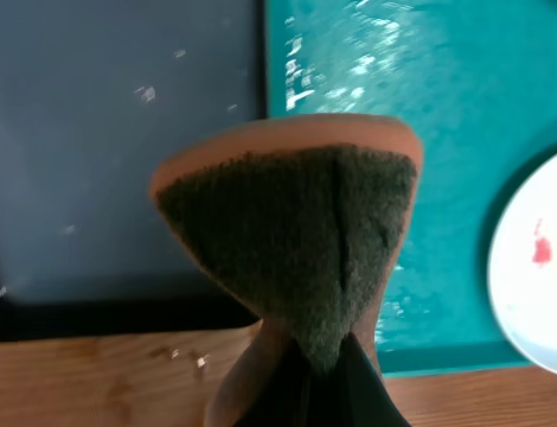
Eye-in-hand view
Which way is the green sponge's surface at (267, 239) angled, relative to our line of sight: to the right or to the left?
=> to the left
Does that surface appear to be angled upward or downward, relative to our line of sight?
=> downward
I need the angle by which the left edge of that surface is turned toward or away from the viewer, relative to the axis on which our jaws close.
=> away from the viewer by 10°
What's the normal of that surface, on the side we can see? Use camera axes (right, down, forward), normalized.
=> [-0.28, 0.19, -0.94]
